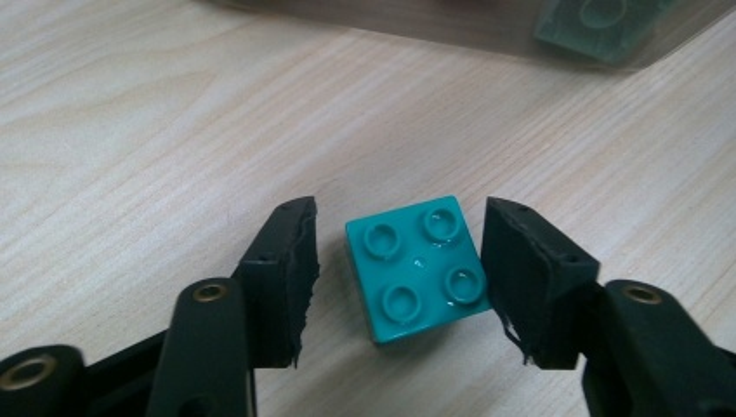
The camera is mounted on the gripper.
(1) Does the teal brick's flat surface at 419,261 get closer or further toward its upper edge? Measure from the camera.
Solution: Further.
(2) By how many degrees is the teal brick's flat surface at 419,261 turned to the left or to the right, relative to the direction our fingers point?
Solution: To the right by 4 deg.
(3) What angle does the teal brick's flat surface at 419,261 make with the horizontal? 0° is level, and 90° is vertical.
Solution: 1 deg.
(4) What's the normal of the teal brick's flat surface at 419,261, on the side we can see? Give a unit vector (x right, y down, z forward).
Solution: [0.05, -0.31, -0.95]
